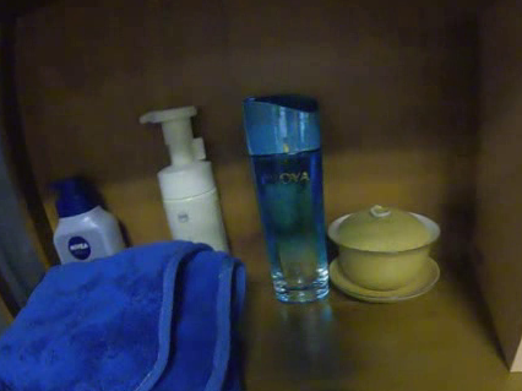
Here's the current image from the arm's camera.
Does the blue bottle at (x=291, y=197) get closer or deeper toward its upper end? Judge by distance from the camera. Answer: closer
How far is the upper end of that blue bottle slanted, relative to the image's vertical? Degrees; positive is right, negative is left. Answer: -7
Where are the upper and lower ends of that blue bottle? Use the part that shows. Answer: (x=280, y=94) and (x=304, y=301)
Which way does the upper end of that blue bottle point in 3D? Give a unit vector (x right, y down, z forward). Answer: x=-0.13, y=-0.94, z=-0.32
